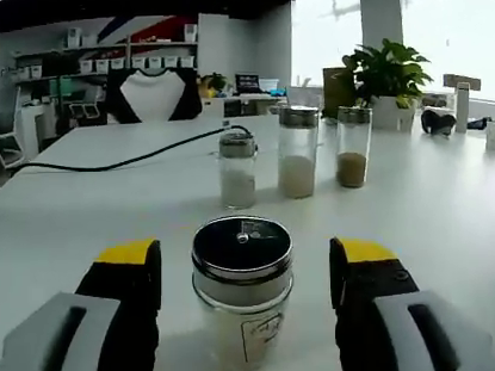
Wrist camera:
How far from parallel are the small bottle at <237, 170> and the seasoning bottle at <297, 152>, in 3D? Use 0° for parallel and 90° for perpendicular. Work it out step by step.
Ends: upper <236, 131>; lower <238, 208>
Axis, lower to upper (right, down, forward): (-0.02, -0.92, -0.39)
Other ends: upper <299, 106>; lower <294, 197>
Other axis, lower to upper: (0.00, -0.92, -0.40)
Result: 1°
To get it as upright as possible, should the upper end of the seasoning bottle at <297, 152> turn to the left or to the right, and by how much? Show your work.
Ends: upper <299, 106>; lower <294, 197>
Axis, lower to upper (right, down, forward): (0.00, -0.92, -0.40)
Up: (0.00, -0.92, -0.39)
Result: 0°
